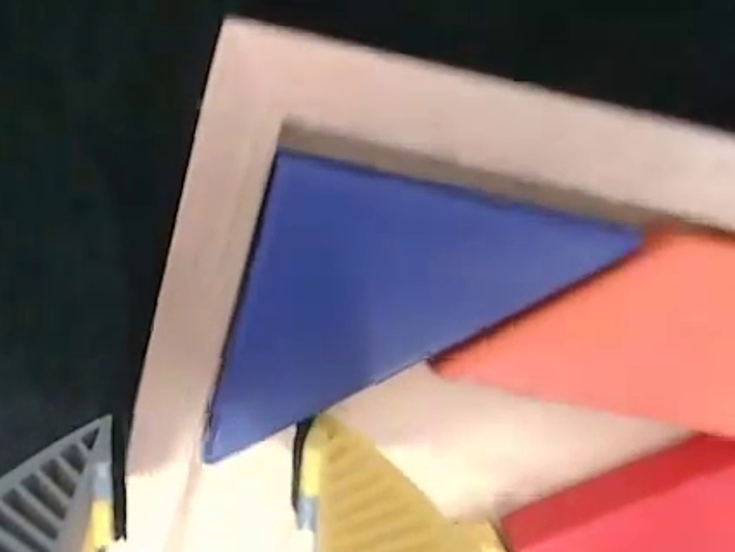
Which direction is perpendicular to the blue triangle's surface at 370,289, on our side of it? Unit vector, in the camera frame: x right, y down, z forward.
x=0.13, y=0.40, z=-0.91
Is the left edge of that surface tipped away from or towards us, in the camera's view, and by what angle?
8 degrees towards us.
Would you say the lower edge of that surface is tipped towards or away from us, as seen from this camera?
Away from us.
